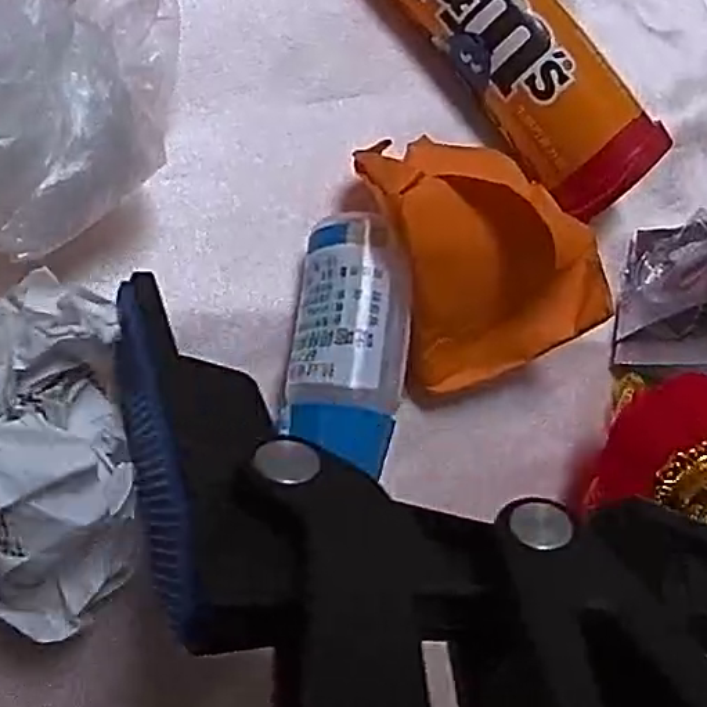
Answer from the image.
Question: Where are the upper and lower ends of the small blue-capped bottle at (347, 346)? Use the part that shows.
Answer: (354, 215) and (334, 477)

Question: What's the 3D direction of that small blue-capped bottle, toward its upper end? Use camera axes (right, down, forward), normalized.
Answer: x=0.05, y=-0.97, z=0.22

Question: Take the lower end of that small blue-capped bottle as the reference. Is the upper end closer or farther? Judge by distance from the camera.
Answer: Farther

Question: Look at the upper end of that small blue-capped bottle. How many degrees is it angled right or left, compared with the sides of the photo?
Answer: Right by 4 degrees

